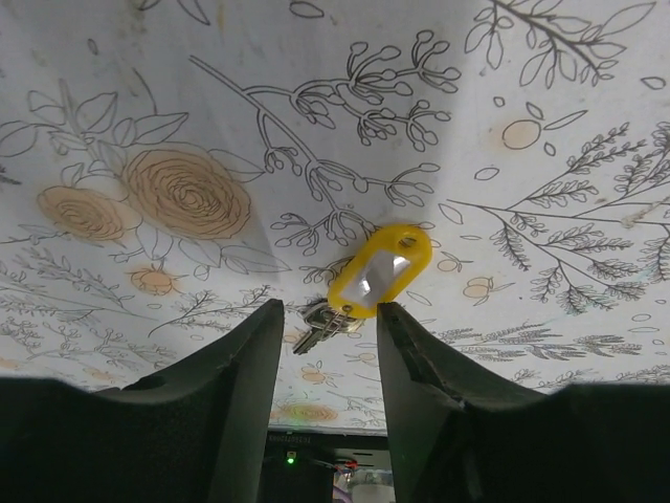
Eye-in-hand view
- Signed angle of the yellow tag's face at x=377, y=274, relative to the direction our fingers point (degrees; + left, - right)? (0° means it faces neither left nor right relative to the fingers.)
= 3
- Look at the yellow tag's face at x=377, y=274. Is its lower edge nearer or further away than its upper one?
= further away
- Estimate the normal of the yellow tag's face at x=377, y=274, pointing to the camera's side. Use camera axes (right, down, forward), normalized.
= x=-0.06, y=0.69, z=-0.72
